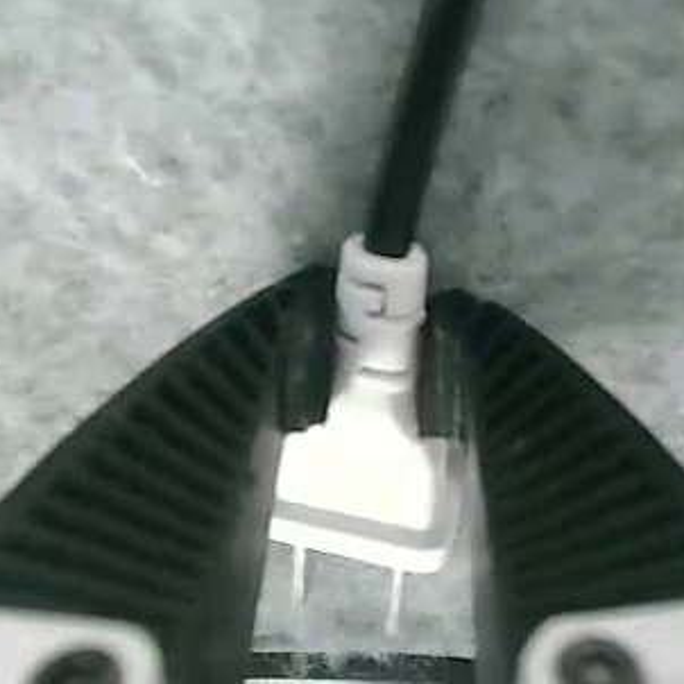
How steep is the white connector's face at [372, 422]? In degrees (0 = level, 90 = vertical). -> 9 degrees
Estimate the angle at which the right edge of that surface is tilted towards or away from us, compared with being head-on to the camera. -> 12 degrees towards
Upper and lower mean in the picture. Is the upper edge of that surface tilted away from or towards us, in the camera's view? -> towards
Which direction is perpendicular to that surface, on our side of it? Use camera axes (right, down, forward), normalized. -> [-0.19, 0.58, -0.79]
